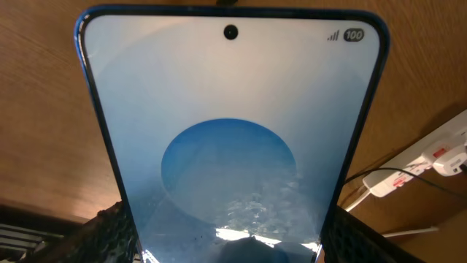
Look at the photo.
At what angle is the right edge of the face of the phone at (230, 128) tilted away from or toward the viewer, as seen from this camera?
0 degrees
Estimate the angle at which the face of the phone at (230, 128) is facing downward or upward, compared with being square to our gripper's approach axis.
down by 2 degrees
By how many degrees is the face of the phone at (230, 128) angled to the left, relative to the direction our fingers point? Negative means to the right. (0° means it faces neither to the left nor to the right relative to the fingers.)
-1
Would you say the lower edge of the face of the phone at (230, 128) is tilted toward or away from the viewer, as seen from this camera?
away
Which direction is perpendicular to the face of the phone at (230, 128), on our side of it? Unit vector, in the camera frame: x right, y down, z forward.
[0.01, 0.47, -0.88]
